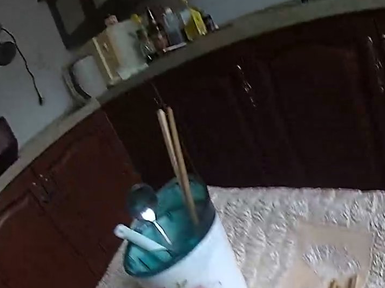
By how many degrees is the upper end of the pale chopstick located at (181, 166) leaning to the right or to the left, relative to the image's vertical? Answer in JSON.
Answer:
{"direction": "left", "degrees": 12}
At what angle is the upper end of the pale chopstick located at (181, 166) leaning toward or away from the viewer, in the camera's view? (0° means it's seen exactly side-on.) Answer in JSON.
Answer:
{"direction": "away", "degrees": 7}
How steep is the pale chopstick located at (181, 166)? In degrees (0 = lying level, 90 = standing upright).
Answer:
62°
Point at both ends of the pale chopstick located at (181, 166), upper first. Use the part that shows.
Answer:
(169, 106) and (195, 225)
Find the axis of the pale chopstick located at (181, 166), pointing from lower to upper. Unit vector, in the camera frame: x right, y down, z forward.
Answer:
(-0.23, -0.96, 0.18)
